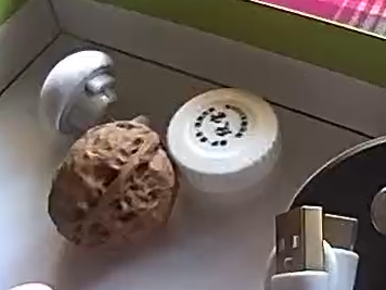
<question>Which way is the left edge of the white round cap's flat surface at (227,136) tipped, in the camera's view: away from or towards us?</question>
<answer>away from us</answer>
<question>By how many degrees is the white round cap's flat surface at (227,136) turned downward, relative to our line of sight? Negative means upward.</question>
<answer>-39</answer>
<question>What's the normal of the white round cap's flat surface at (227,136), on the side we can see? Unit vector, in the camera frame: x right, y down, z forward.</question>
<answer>(-0.19, -0.62, -0.76)</answer>
